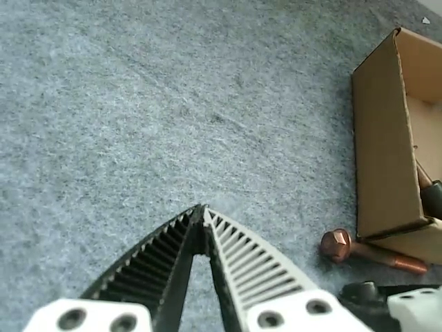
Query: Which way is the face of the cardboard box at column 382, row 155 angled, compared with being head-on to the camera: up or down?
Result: up
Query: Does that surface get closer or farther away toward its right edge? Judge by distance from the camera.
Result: closer
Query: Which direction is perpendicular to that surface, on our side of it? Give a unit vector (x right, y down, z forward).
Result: x=-0.94, y=-0.27, z=-0.19
